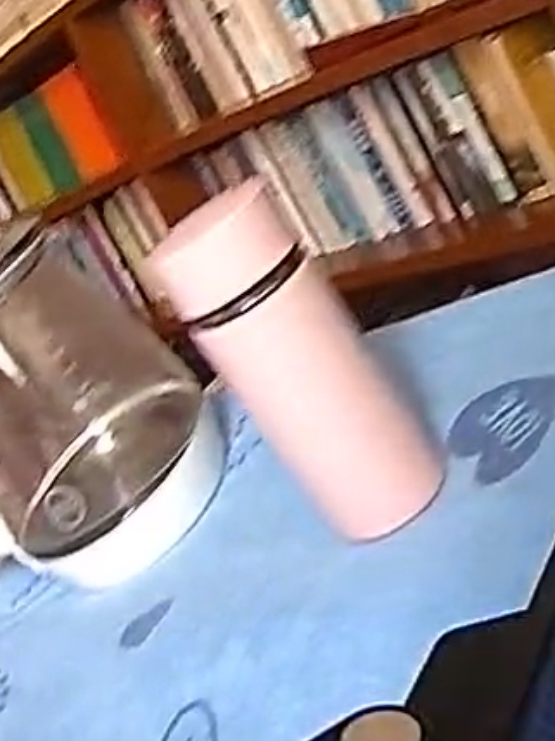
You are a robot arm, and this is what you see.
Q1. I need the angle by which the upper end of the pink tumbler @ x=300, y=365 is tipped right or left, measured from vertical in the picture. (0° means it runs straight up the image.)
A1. Left by 32°

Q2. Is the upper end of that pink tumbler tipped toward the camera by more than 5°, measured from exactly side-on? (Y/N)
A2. Y

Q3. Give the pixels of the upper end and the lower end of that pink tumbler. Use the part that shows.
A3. x=205, y=203 and x=405, y=523

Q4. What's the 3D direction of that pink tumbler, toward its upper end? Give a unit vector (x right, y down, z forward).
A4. (-0.52, -0.79, -0.32)

